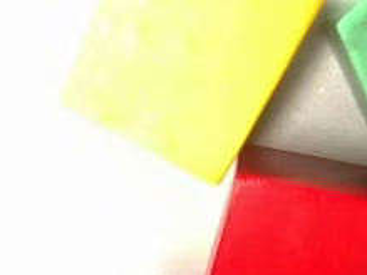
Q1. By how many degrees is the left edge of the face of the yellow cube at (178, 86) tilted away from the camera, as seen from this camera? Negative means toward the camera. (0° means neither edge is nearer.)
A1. 6

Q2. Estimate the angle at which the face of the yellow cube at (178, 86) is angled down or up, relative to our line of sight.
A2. down by 3°

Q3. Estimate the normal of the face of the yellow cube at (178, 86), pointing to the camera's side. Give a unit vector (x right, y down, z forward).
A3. [-0.10, 0.12, -0.99]

